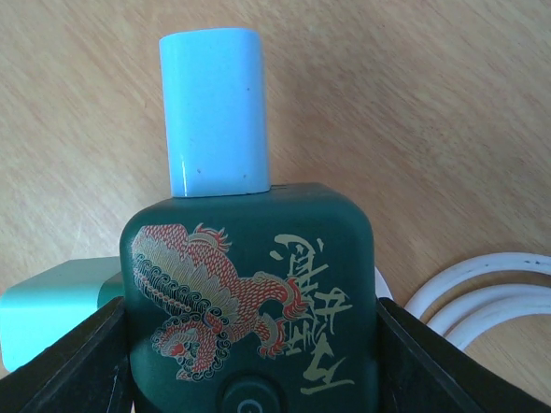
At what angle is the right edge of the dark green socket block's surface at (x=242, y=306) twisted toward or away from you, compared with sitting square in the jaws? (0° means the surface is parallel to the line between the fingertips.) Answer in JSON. {"direction": "toward", "degrees": 3}
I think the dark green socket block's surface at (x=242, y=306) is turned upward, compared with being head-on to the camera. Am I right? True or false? false
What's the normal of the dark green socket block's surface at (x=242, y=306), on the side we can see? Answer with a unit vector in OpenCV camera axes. (0.00, 0.10, -1.00)
